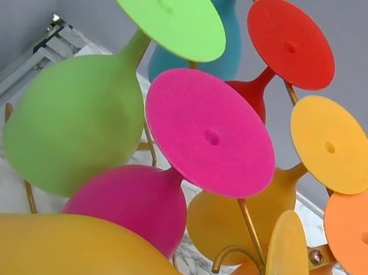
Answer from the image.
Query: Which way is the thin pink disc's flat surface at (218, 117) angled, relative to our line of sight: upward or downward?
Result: Upward
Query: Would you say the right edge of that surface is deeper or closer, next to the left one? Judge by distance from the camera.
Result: Deeper
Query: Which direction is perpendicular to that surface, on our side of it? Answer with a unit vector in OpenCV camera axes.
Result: [0.42, -0.51, -0.75]
